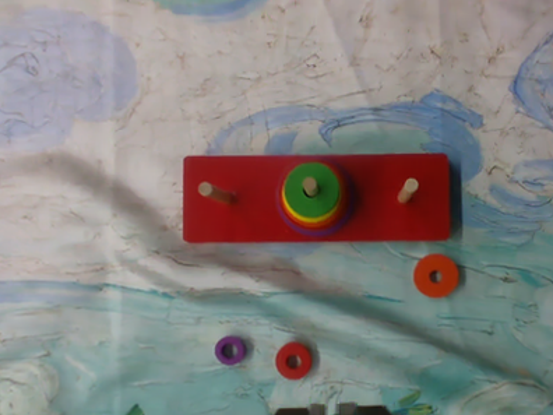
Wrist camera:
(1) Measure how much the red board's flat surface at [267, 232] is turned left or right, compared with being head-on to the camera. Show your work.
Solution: Normal (right, down, forward): (-0.13, -0.11, -0.99)
Result: 8 degrees left
